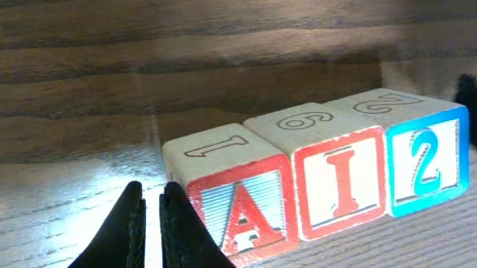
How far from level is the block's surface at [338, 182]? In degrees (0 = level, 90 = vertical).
3°
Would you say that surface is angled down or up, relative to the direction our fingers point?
up
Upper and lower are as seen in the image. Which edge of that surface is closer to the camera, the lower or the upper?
upper
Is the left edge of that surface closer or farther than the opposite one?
closer
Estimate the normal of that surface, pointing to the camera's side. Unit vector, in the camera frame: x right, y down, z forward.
x=0.41, y=0.26, z=-0.87
